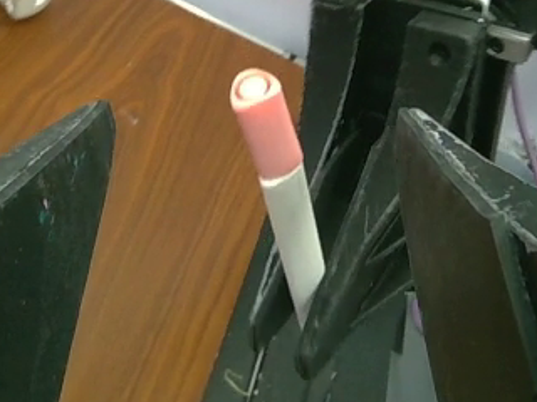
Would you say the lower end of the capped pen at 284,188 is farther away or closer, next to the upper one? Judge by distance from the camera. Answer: farther away
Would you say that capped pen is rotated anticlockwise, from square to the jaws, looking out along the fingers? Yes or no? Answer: yes
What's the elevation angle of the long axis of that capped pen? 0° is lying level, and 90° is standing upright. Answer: 59 degrees
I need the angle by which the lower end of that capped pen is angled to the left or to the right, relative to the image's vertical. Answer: right by 14 degrees
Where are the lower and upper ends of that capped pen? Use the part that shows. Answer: 318,319 and 253,67
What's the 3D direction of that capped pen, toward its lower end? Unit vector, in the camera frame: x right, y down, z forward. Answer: [0.18, 0.59, 0.79]
